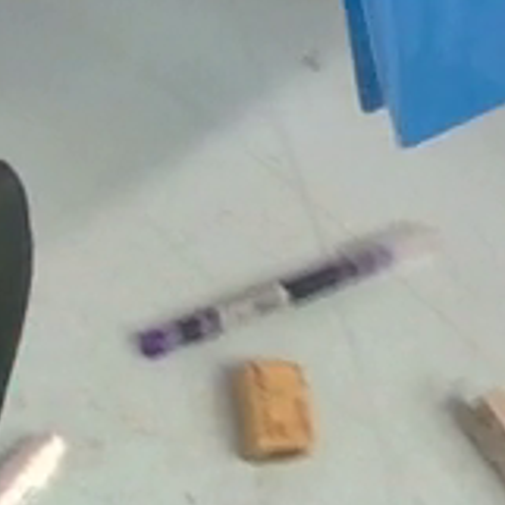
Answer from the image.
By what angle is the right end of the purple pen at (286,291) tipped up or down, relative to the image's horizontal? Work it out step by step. Ends: right (428,233); left (139,350)
Result: 22 deg up.
